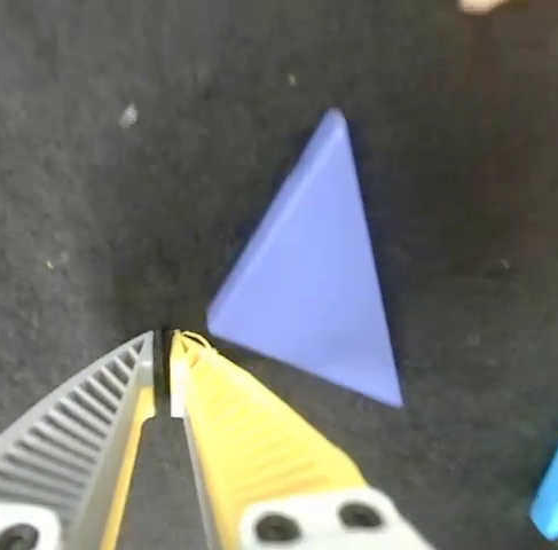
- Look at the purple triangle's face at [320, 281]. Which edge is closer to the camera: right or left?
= Left.
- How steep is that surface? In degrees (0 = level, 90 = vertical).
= 1 degree.
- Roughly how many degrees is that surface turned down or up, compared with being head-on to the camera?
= 32 degrees down.
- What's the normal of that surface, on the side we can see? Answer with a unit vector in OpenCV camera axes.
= x=0.19, y=0.50, z=-0.85
